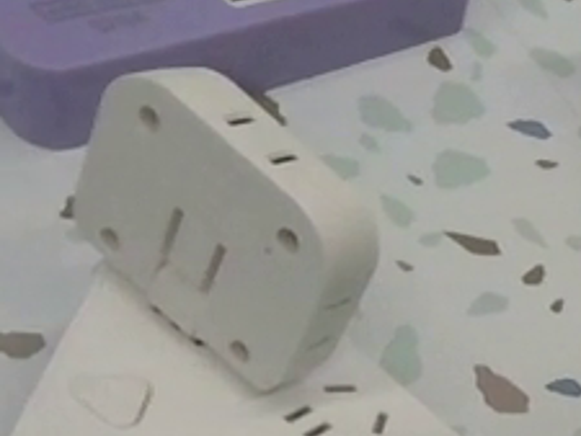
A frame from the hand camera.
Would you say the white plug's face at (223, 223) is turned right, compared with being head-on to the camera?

No.

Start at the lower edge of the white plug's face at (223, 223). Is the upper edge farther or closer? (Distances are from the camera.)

Closer.

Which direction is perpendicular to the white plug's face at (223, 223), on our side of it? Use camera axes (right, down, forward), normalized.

x=-0.70, y=0.27, z=-0.66

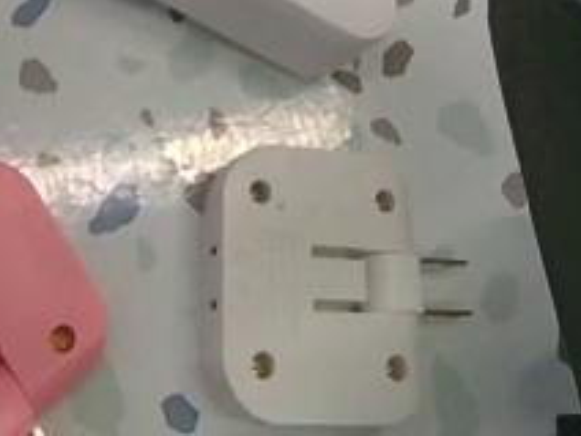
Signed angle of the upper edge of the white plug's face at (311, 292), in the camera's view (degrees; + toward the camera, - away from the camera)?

-6

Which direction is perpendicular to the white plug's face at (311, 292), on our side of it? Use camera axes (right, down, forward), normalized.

x=0.40, y=-0.15, z=-0.90

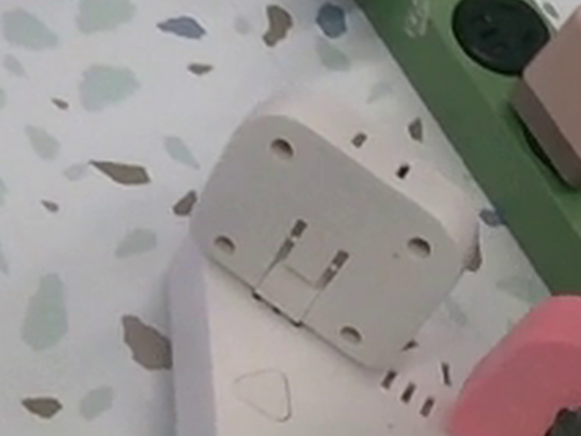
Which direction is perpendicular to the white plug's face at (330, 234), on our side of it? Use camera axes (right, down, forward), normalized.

x=-0.37, y=0.53, z=-0.76

